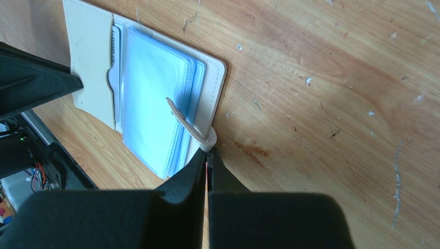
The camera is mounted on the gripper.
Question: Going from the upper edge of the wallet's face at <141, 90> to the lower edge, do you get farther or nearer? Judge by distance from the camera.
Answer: farther

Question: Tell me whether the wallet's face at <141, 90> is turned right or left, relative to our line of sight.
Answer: left

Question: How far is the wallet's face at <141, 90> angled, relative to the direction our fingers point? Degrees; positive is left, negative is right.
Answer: 37

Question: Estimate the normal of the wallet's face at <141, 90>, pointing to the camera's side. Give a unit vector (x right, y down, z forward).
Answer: [-0.55, 0.30, -0.78]

